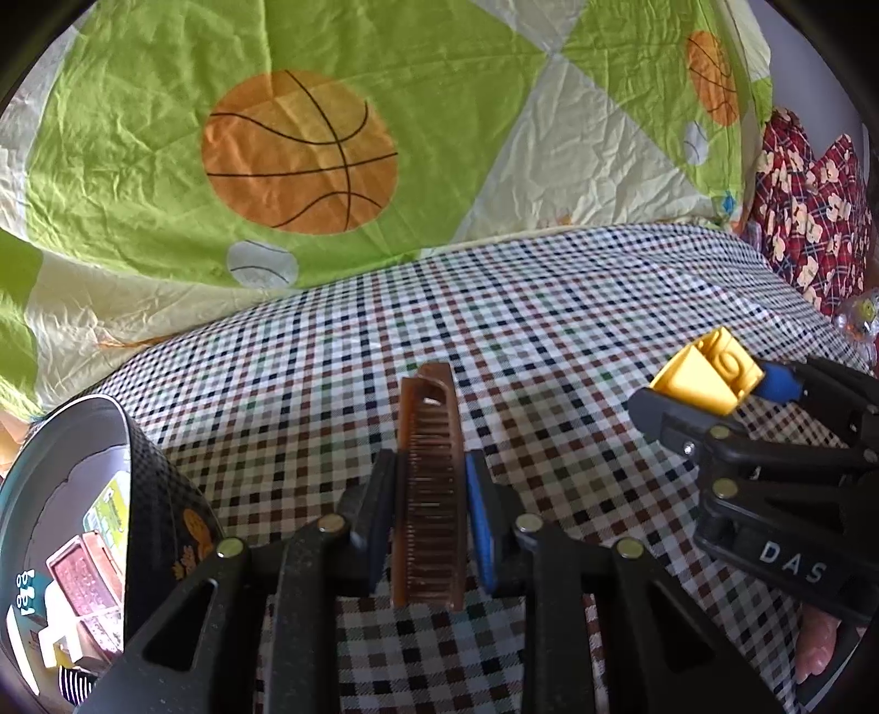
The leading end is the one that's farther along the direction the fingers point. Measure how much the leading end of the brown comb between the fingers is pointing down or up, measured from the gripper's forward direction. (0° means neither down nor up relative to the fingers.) 41° up.
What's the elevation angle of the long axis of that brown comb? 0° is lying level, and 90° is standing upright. 12°.
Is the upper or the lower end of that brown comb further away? The upper end.
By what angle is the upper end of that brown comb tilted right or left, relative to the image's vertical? 0°.
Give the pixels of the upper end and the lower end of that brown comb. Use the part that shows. (429, 362) and (430, 610)
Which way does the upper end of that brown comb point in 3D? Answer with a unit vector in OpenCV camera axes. x=-0.02, y=-0.80, z=0.60
